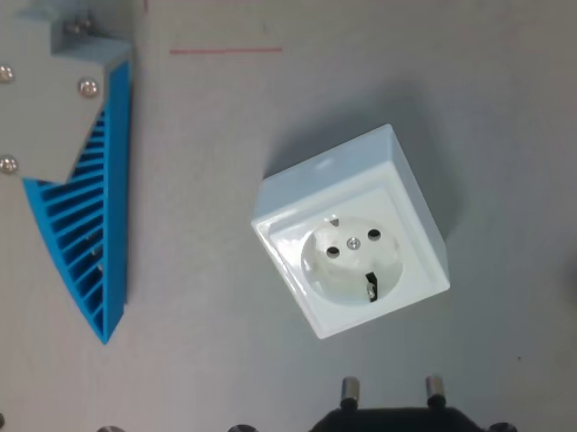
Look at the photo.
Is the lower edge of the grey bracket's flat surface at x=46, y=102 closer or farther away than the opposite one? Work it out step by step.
Normal (right, down, forward): (-0.02, 0.42, -0.91)
Result: farther away

